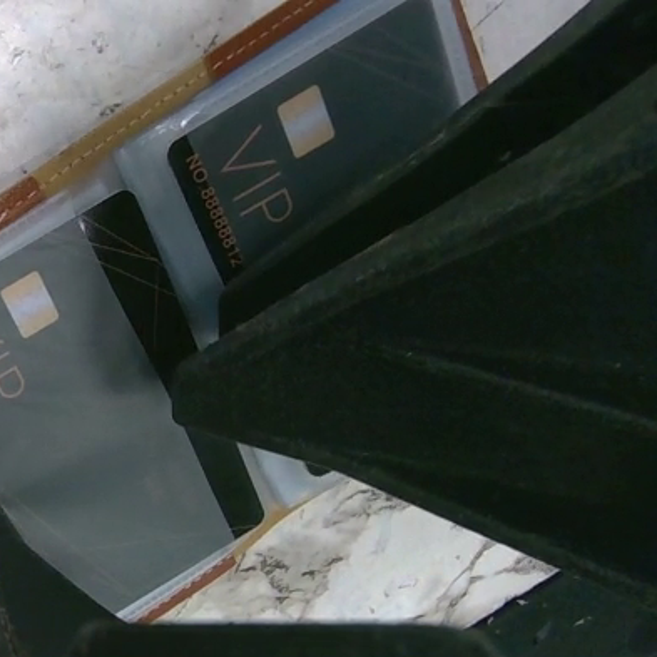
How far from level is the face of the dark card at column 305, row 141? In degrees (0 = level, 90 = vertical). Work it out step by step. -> Normal (right, down, forward): [0.62, 0.13, -0.77]
Up: [0.66, 0.16, -0.74]
Result: 3 degrees
